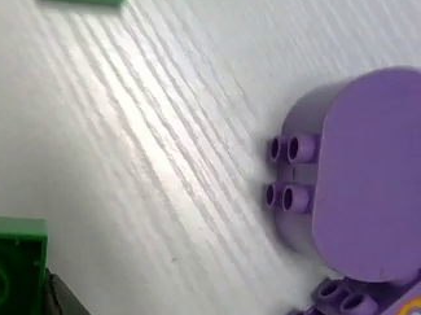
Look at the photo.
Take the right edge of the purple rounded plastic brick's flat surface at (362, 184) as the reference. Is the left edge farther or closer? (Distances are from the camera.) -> Closer.
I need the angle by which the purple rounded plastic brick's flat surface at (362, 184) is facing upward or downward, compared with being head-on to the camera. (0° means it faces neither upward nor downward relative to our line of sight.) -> Down by 4 degrees.
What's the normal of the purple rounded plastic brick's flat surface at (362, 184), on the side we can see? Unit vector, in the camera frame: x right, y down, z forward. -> (0.22, 0.00, -0.97)
